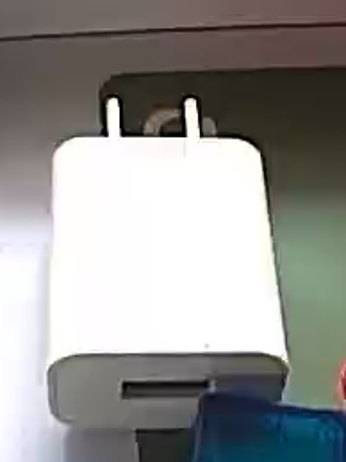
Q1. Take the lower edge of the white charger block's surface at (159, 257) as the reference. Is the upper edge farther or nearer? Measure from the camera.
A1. farther

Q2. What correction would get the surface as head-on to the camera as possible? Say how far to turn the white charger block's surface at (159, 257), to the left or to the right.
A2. turn it to the left by 4 deg

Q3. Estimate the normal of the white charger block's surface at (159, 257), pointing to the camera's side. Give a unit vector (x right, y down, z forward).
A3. (0.06, -0.63, -0.77)

